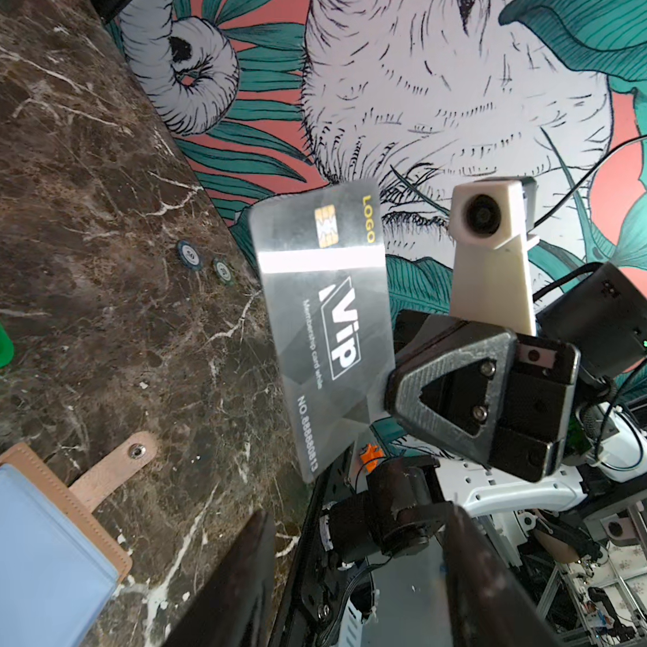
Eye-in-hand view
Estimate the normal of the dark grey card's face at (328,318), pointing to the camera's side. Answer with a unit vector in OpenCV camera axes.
x=0.69, y=0.18, z=-0.71

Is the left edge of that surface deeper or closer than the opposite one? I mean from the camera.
Closer.

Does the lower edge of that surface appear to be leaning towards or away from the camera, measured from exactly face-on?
Away.

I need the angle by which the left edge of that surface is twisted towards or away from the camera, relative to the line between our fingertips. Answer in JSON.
{"direction": "towards", "degrees": 47}

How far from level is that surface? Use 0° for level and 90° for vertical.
44°.

